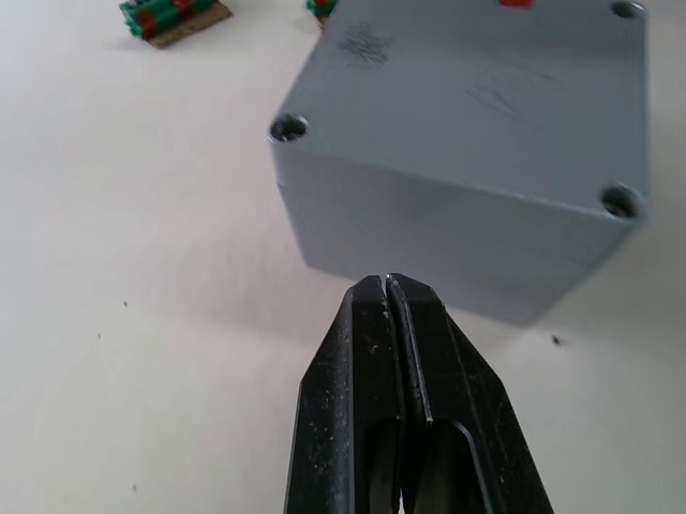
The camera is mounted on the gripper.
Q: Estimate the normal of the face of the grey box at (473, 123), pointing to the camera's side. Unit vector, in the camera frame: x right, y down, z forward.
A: (-0.05, -0.48, -0.88)
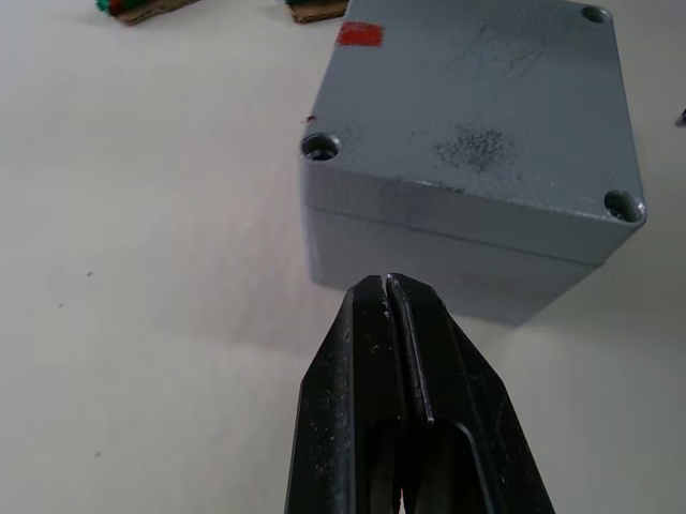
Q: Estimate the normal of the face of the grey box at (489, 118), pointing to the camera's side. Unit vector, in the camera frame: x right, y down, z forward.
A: (0.05, -0.50, -0.87)
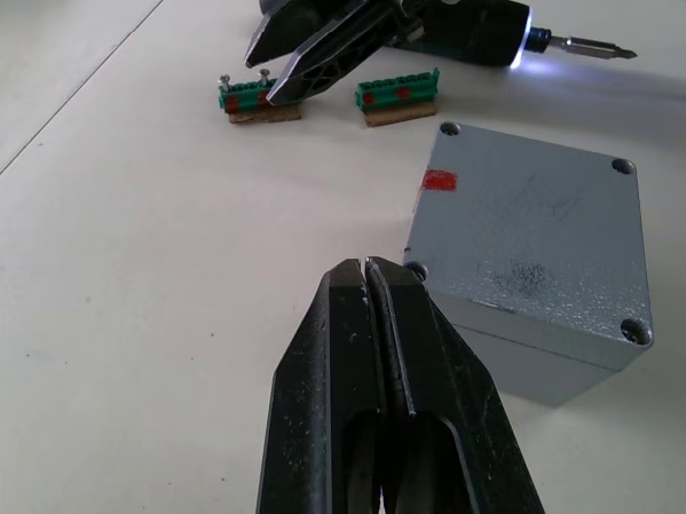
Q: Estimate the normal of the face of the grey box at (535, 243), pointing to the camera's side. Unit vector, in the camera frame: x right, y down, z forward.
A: (0.01, -0.57, -0.82)
